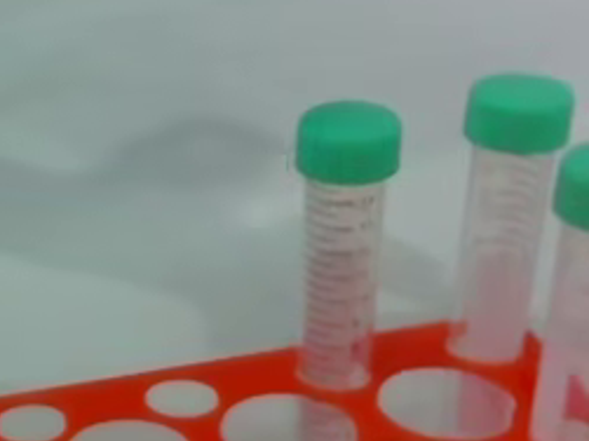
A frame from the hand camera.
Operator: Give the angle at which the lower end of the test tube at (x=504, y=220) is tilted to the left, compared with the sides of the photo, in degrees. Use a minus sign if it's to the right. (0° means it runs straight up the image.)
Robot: 8
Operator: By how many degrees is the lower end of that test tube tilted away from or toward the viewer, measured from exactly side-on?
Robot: 34° away
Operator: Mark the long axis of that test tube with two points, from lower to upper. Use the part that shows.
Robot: (x=485, y=363) and (x=524, y=75)
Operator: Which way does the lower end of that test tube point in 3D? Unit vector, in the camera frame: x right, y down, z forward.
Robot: (-0.02, 0.83, 0.56)
